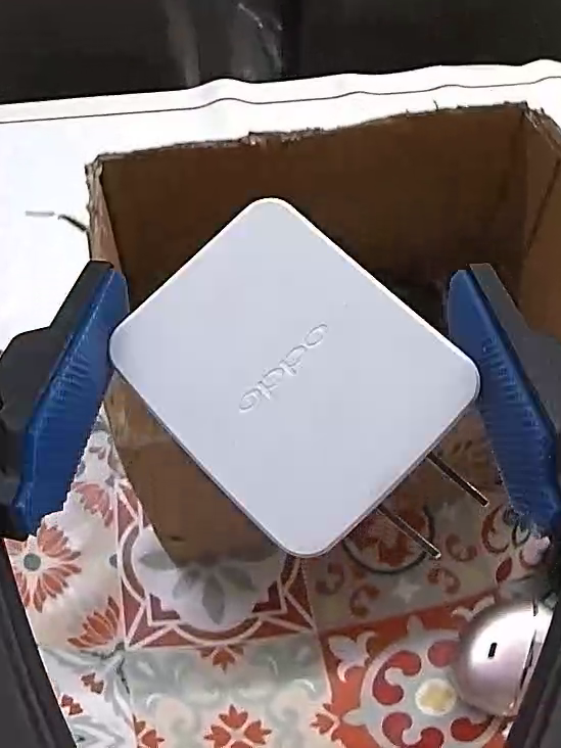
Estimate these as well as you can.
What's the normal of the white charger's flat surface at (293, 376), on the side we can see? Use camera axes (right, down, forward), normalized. [-0.10, -0.21, -0.97]
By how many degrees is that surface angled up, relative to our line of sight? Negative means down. 12
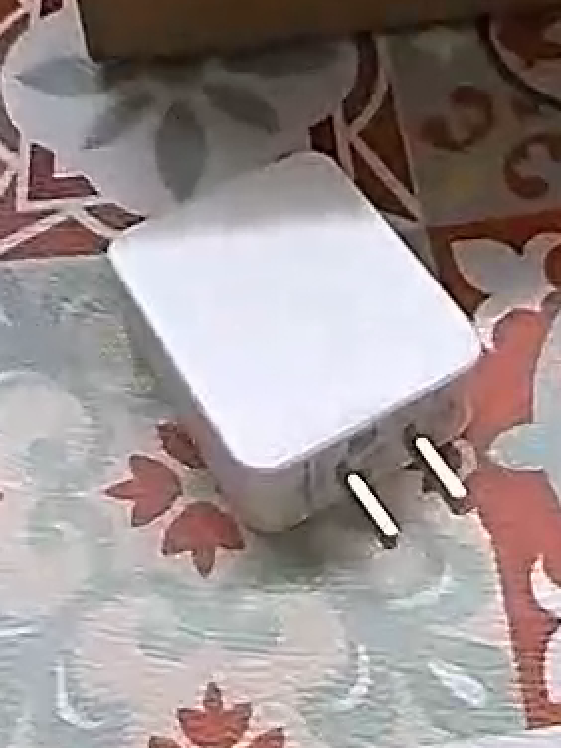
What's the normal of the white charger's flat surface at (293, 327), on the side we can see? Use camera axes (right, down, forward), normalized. [-0.02, -0.53, -0.85]
